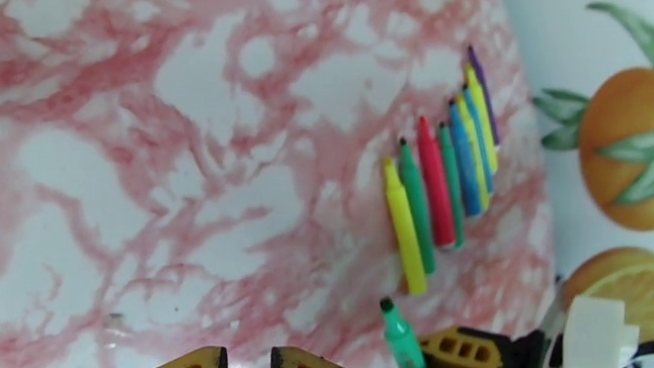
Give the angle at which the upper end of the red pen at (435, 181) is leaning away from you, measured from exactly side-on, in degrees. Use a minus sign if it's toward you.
-11

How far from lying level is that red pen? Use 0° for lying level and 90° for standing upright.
1°.

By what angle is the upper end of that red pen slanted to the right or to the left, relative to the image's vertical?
Left by 11°.

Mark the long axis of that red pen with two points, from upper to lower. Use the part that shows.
(421, 116) and (446, 247)

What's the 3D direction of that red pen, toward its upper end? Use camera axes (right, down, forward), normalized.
x=-0.24, y=-0.96, z=-0.13

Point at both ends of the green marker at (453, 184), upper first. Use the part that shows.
(441, 122) and (461, 247)

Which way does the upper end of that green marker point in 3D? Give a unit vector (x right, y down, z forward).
x=-0.19, y=-0.98, z=-0.05

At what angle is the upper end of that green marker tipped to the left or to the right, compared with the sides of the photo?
Left by 9°.

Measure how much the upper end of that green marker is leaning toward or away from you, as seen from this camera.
Toward by 7°.

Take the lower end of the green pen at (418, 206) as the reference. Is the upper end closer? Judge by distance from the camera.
Yes.

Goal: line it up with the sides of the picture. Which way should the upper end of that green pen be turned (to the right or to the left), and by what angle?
Turn it right by 13°.

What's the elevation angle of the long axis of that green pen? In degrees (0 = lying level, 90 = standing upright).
3°.

